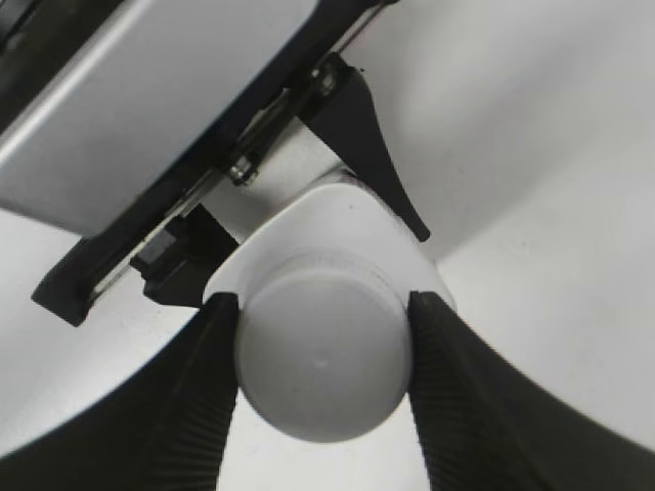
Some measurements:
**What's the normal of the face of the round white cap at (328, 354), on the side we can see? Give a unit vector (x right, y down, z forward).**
x=0.03, y=0.14, z=-0.99

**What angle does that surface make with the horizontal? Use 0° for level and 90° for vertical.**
11°

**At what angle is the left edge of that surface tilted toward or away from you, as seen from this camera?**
2° toward me

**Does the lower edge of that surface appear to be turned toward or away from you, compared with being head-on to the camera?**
away from me

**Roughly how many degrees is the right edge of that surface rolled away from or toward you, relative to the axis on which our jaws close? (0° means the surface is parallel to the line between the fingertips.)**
0°

